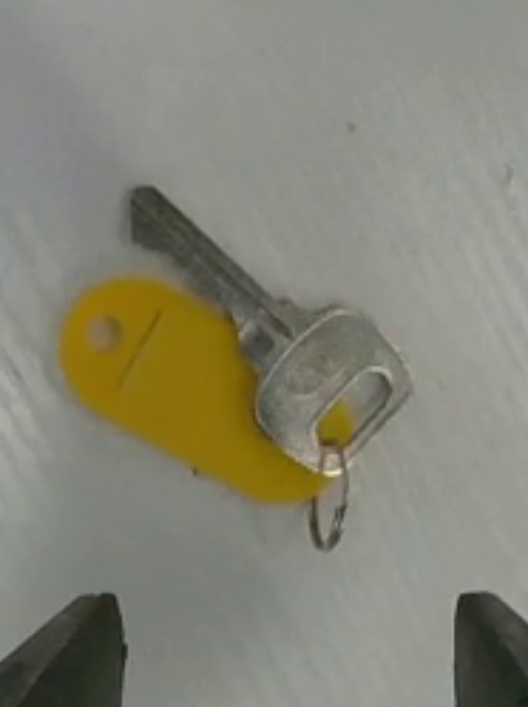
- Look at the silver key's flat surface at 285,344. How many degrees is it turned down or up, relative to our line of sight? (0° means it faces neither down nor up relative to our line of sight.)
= Down by 3°.
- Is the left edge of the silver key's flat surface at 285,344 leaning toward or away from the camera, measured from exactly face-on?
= Toward the camera.
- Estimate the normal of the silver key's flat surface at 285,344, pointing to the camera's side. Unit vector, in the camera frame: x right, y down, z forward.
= [0.13, 0.06, -0.99]
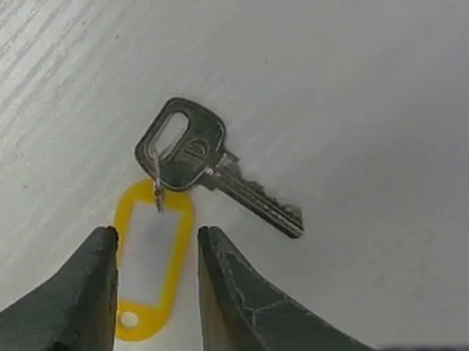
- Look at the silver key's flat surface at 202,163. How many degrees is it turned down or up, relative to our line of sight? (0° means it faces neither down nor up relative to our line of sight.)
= Down by 6°.
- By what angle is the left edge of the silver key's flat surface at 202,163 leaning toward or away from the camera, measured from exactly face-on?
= 0°.
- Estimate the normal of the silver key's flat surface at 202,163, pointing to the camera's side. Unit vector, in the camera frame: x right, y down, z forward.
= [0.04, 0.13, -0.99]
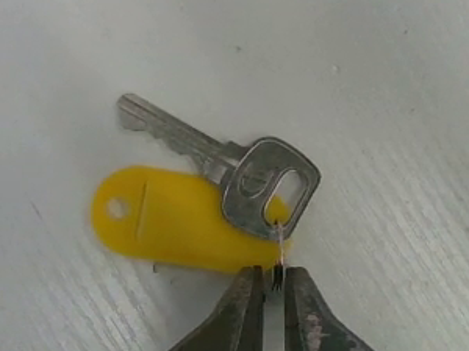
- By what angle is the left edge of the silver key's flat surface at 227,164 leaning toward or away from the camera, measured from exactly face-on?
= Away from the camera by 1°.
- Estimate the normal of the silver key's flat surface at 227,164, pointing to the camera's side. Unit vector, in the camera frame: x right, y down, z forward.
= [0.00, -0.09, -1.00]
